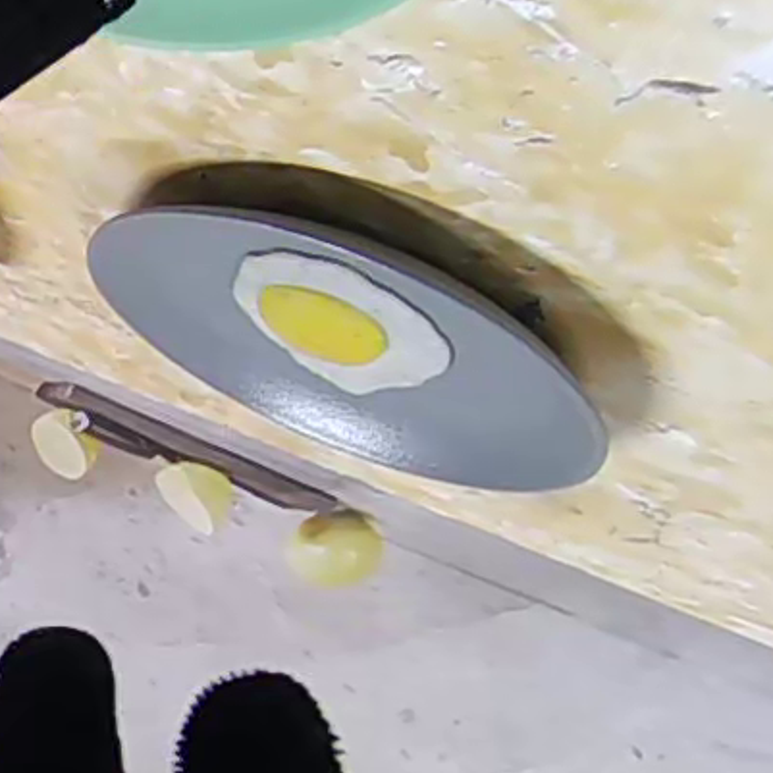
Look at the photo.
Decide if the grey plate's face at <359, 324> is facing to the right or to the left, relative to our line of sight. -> left
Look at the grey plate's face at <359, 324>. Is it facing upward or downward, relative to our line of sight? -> down
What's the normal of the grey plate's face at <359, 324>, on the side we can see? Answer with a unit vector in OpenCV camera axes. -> [-0.41, 0.82, -0.40]
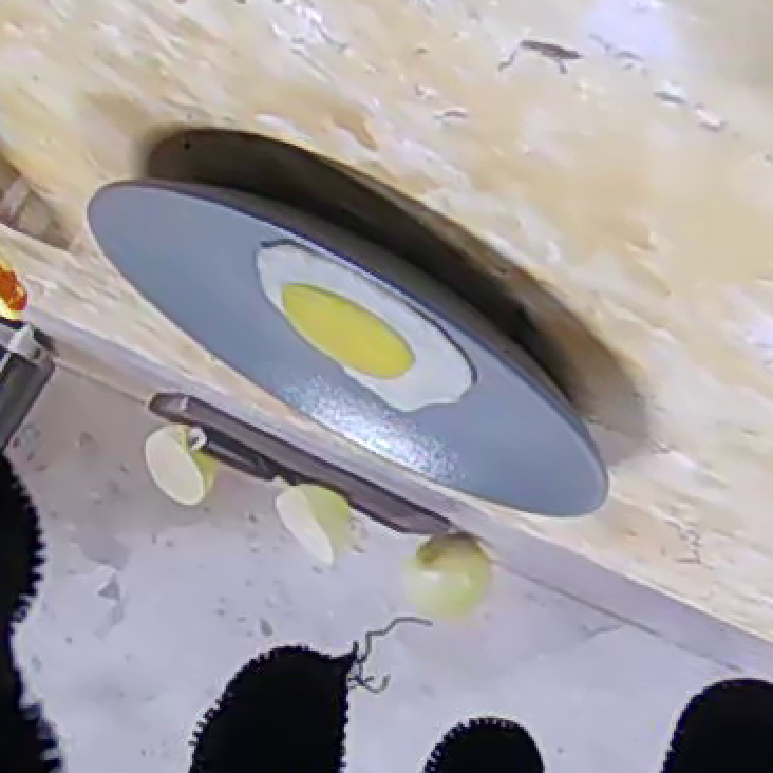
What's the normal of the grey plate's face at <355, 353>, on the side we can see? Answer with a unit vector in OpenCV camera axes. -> [-0.44, 0.83, -0.34]
